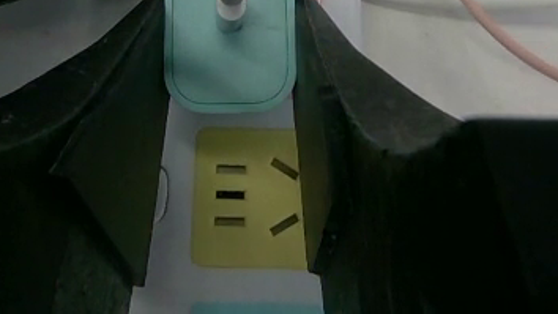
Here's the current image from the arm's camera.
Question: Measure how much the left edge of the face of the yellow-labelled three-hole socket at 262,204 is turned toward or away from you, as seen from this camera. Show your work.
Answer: Normal (right, down, forward): (0.11, 0.09, -0.99)
Result: 5° toward.

